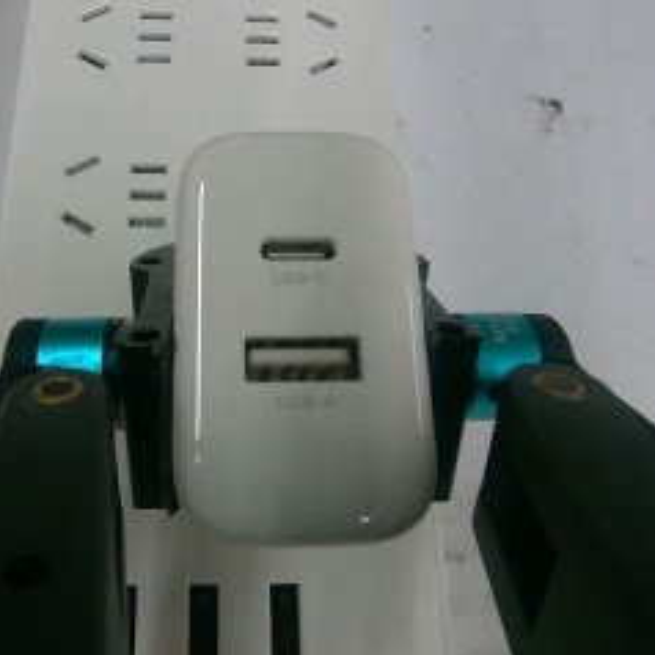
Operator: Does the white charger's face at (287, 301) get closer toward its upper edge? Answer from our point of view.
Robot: No.
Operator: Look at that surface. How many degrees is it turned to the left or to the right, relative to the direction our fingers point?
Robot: 5° to the left.
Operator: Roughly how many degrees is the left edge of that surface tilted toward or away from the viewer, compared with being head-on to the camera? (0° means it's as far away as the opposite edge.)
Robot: 2° toward the viewer.
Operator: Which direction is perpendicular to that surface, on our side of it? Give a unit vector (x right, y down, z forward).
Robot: [0.10, -0.36, -0.93]
